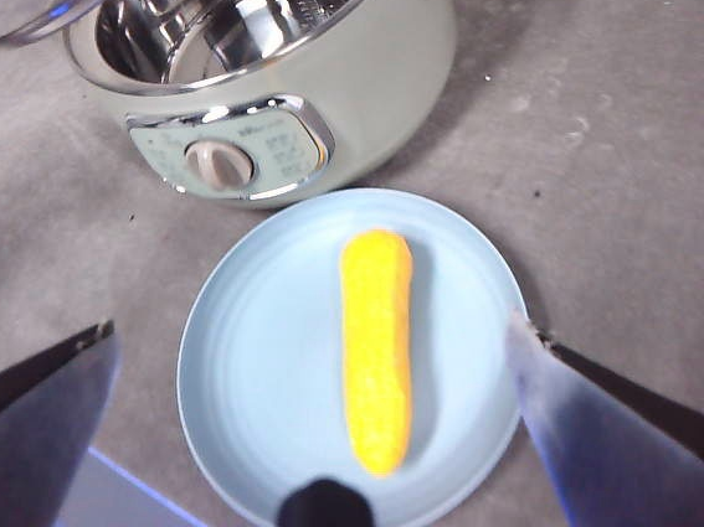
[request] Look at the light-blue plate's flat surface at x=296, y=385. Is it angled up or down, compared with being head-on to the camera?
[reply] Up.
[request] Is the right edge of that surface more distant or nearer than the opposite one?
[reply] Nearer.
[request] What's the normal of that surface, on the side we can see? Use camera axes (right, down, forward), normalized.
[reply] [-0.28, -0.43, -0.86]
